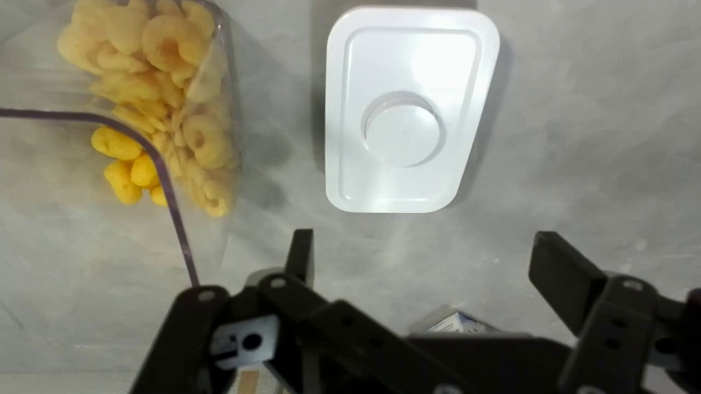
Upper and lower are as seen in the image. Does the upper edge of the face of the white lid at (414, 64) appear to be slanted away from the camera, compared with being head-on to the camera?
No.
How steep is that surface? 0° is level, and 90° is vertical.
1 deg.
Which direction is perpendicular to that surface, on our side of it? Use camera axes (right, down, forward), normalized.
[0.01, 0.65, -0.76]
